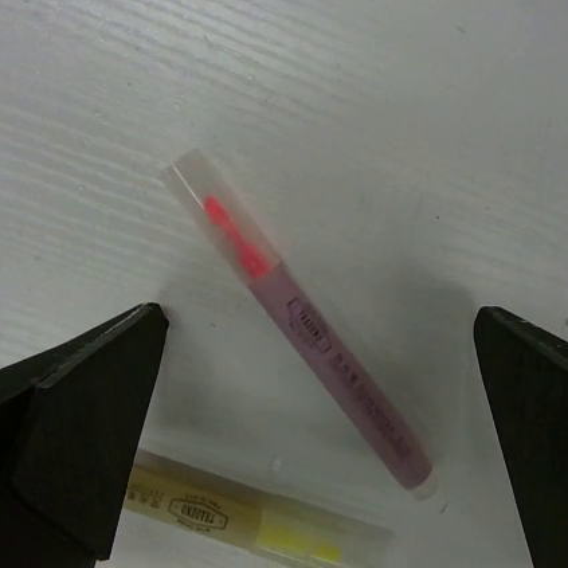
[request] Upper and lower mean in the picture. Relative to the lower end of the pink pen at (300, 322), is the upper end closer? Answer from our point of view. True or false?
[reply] true
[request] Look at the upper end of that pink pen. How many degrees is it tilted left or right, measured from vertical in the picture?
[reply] left by 38°
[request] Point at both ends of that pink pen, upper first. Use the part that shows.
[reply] (177, 161) and (433, 494)
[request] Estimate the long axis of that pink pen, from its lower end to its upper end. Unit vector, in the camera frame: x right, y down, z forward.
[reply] (-0.60, -0.79, -0.13)
